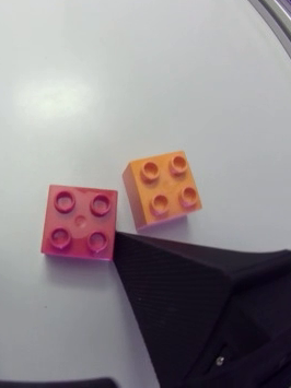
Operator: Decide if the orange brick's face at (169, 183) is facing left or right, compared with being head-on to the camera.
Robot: Right
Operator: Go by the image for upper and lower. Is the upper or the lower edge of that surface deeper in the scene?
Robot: Upper
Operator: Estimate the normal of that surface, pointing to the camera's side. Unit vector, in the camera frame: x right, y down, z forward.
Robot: [0.28, -0.26, -0.92]
